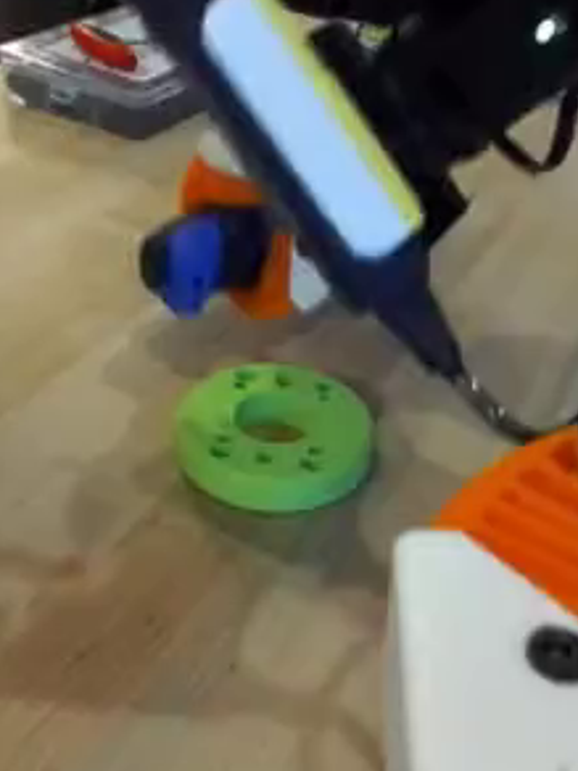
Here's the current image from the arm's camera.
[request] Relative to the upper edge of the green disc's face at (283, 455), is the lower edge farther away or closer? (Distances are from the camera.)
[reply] closer
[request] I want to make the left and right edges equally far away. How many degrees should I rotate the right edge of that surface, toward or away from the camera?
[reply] turn it 5° toward the camera
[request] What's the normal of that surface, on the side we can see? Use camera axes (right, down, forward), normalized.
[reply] x=0.07, y=-0.80, z=-0.59
